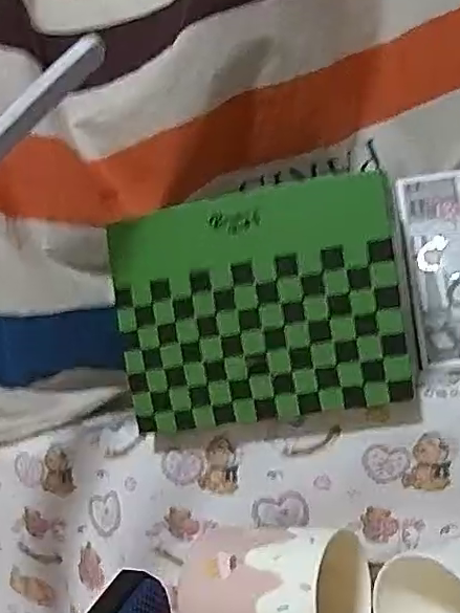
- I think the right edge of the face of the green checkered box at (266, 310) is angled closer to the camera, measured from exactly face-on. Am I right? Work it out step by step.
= Normal (right, down, forward): x=-0.31, y=0.07, z=-0.95
Result: yep
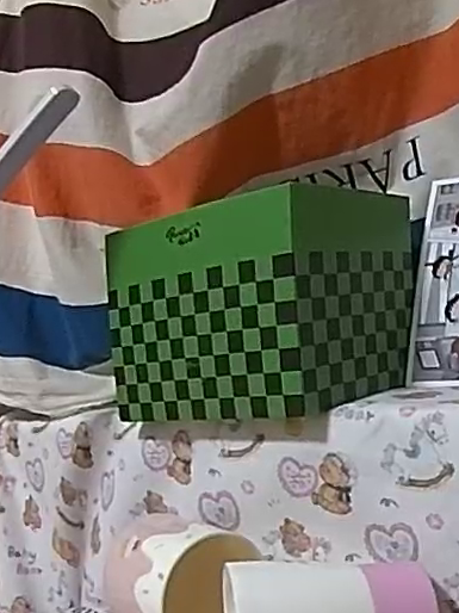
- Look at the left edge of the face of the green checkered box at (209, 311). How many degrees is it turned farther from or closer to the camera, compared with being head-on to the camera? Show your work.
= Normal (right, down, forward): x=-0.69, y=0.08, z=-0.72
Result: 45° farther
